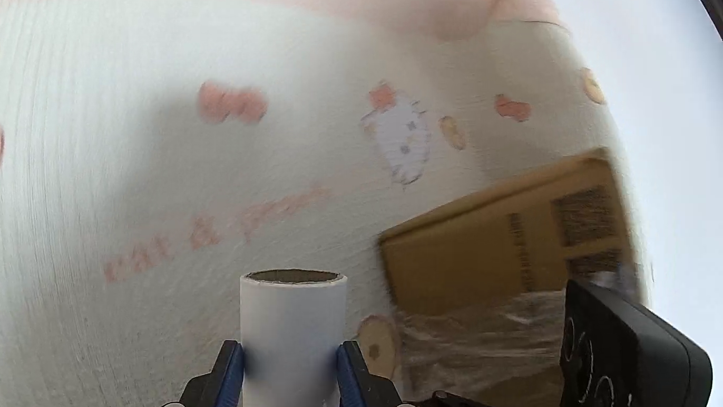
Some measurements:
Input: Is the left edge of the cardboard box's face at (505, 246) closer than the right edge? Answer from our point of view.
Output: nope
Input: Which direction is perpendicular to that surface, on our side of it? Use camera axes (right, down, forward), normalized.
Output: x=-0.68, y=0.04, z=-0.73
